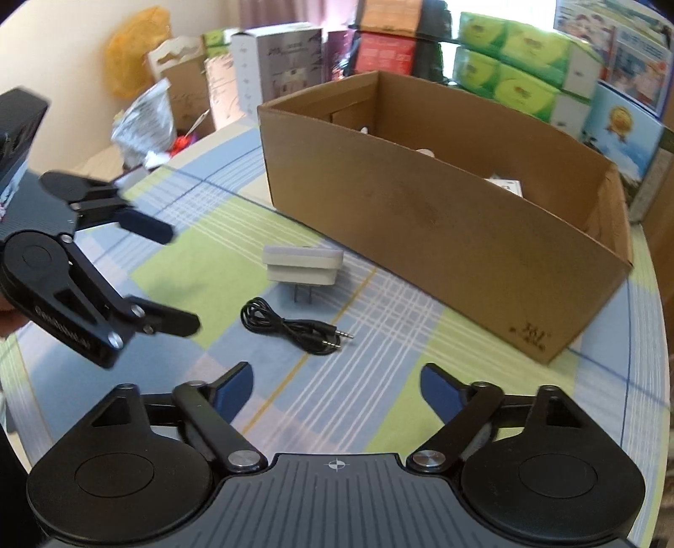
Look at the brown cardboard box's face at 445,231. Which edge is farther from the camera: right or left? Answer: left
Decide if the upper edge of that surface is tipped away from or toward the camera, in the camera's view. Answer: toward
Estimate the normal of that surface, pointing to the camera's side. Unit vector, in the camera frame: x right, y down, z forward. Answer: [-0.63, 0.60, -0.49]
